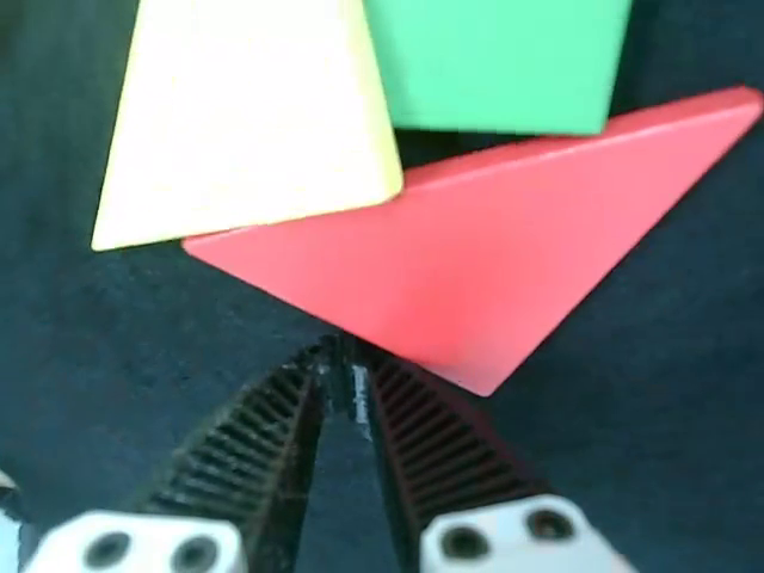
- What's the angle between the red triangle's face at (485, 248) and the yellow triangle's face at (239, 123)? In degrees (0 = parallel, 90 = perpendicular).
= 10°.
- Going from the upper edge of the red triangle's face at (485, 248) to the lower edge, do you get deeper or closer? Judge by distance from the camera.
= Deeper.
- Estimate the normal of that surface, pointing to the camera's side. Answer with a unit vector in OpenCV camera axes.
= (-0.14, 0.59, -0.80)
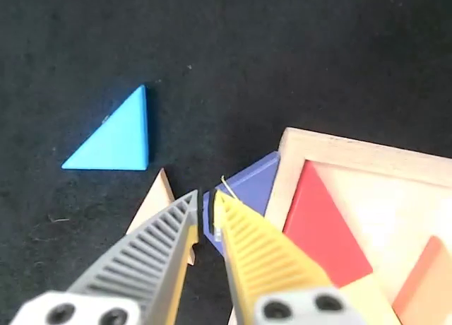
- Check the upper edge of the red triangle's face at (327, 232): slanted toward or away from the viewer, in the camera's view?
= Toward.
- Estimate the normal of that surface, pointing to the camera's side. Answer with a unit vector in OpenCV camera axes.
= (0.04, 0.36, -0.93)
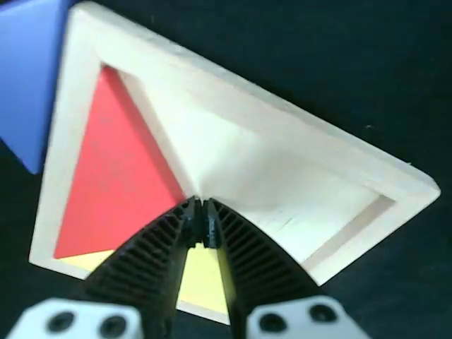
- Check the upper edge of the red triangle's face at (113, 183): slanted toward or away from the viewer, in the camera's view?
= Toward.
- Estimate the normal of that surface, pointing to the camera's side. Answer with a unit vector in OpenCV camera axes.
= (-0.03, 0.67, -0.75)
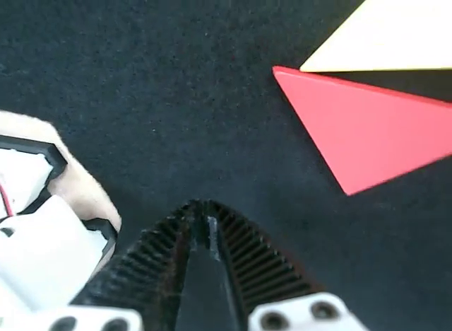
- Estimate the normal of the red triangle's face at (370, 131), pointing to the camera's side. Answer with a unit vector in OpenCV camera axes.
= (-0.10, 0.49, -0.86)
